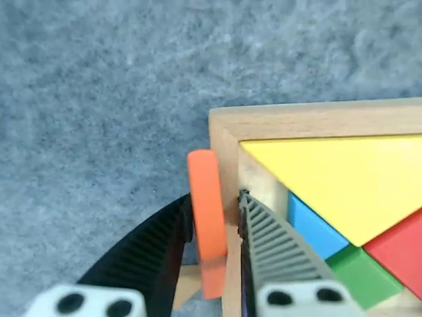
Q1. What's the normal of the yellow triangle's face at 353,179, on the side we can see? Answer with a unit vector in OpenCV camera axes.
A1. [-0.05, 0.47, -0.88]

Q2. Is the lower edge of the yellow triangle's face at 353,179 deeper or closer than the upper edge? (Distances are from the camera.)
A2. deeper

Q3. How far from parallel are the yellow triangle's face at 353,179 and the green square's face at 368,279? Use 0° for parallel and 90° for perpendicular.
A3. 3 degrees

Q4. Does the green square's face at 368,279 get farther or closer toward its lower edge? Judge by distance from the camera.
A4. farther

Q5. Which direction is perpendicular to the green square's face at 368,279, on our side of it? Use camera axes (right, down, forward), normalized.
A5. [-0.02, 0.44, -0.90]

